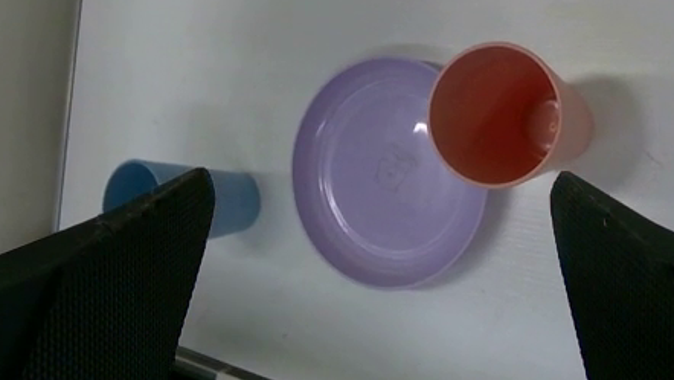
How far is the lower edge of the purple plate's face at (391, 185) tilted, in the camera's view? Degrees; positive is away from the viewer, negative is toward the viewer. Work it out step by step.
Normal (right, down, forward): [-0.60, 0.04, -0.80]
Result: 2
